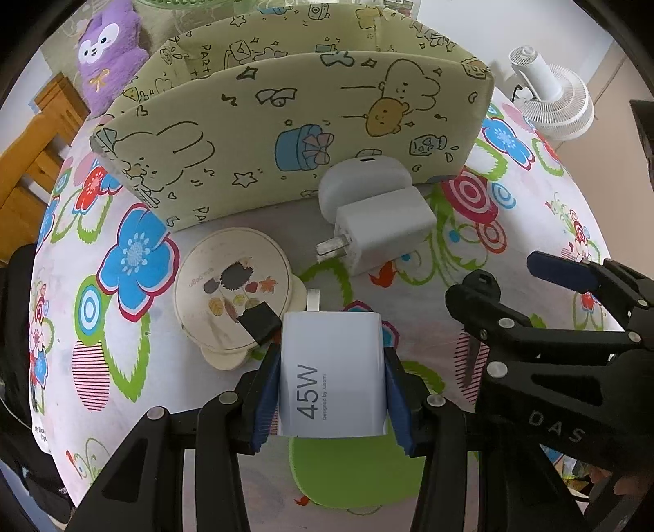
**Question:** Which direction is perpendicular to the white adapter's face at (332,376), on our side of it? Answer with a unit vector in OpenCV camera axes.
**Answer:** [-0.02, -0.52, -0.86]

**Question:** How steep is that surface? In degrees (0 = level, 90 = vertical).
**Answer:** 12 degrees

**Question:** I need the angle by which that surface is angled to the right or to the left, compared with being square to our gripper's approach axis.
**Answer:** left by 2 degrees

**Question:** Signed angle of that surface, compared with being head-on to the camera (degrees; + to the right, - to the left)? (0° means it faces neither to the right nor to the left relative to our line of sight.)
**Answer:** 0

